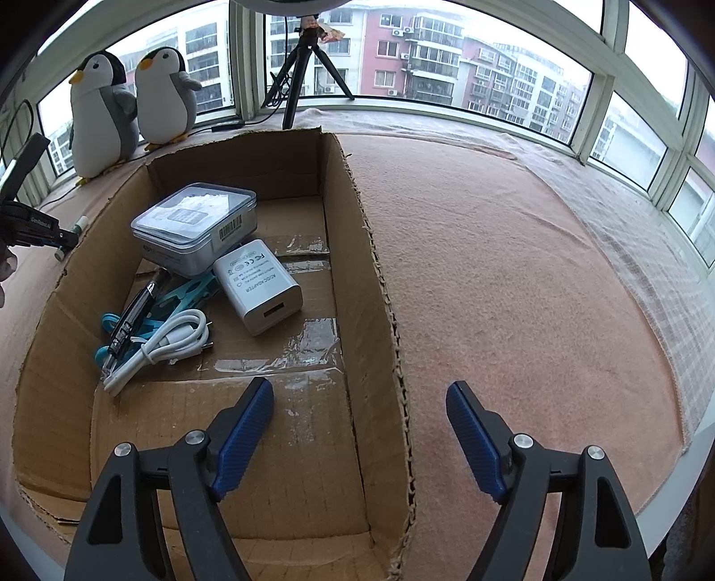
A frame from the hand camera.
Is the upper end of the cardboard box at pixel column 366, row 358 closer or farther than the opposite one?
Farther
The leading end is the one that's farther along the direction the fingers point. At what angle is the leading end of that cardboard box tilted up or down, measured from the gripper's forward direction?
Up by 39°
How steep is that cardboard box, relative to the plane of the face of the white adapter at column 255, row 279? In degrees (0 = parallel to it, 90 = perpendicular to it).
2°
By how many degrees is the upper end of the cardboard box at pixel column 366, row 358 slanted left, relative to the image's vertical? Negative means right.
9
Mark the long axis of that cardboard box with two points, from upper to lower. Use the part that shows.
column 329, row 133 and column 403, row 579
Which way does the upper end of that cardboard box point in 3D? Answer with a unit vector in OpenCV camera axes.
x=-0.13, y=-0.76, z=0.64
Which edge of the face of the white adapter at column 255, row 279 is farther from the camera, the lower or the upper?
The upper edge
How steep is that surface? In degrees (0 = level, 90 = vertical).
2°
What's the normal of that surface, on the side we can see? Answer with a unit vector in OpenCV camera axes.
x=0.07, y=-0.62, z=-0.78
